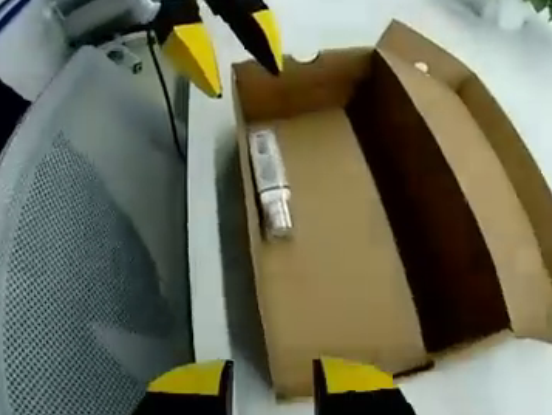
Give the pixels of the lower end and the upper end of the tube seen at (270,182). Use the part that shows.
(280,237) and (259,128)
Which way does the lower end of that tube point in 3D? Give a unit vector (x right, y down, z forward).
x=0.17, y=0.88, z=-0.44
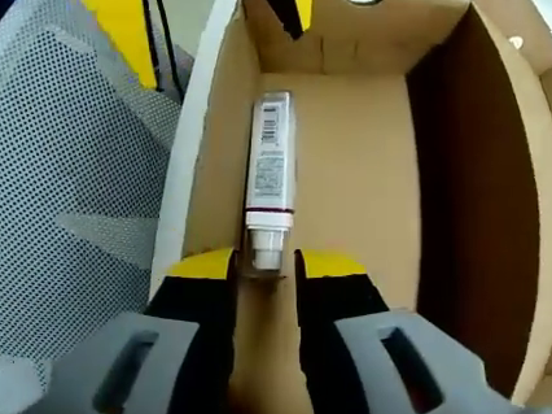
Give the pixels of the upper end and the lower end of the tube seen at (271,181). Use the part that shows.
(275,91) and (265,272)
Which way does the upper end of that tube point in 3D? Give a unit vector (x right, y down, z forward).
x=0.05, y=-0.99, z=0.12
